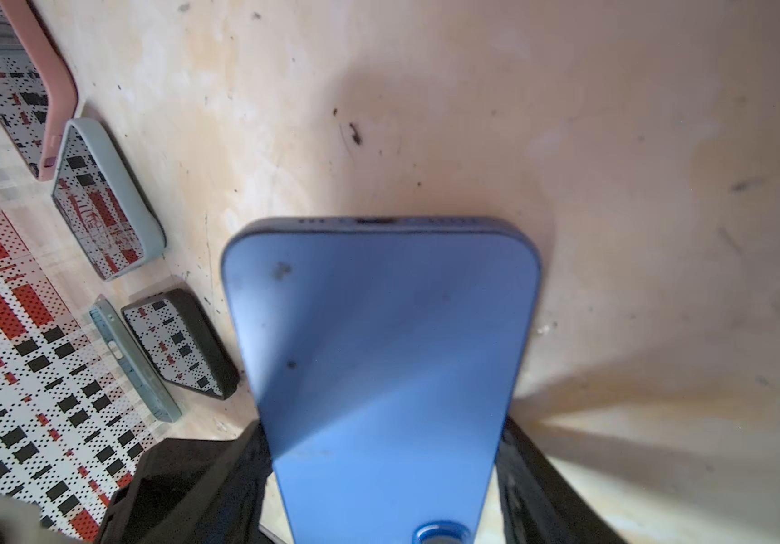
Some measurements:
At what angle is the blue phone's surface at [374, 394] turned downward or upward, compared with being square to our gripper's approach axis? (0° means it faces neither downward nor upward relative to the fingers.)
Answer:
downward by 1°
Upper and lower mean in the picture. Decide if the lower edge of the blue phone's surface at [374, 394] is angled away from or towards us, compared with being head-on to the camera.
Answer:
away from us
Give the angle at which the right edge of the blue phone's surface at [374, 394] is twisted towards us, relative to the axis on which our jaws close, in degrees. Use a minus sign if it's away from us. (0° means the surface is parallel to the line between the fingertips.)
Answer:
3
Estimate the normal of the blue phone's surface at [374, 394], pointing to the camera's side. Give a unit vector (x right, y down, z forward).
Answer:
(0.00, 0.48, -0.88)
